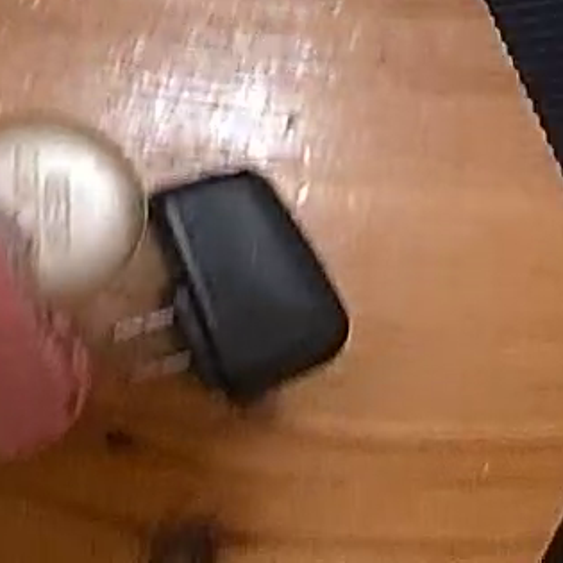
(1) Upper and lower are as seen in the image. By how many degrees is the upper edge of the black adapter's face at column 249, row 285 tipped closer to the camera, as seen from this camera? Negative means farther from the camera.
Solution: 0
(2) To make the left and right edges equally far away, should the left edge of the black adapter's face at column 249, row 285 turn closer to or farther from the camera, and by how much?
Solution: Turn it 8° farther from the camera
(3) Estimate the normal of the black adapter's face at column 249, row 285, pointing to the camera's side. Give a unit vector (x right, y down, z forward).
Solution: x=0.16, y=-0.01, z=-0.99
